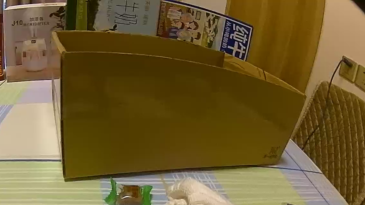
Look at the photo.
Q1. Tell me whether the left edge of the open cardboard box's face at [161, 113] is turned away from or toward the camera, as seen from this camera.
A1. Toward

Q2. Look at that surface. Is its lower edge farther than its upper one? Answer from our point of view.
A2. Yes

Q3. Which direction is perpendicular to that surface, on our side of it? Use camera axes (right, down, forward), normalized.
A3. [0.47, 0.40, -0.79]

